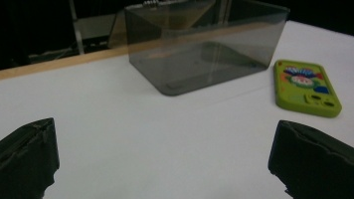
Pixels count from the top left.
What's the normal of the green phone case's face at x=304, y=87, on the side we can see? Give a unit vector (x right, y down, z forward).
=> (0.07, -0.83, -0.55)
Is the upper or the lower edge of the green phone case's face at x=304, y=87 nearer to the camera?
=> the lower edge
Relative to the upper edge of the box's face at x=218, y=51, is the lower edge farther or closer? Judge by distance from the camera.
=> farther
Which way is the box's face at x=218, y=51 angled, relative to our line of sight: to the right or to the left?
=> to the right
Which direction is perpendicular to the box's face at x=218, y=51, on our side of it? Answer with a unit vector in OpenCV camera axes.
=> (0.51, 0.50, -0.69)
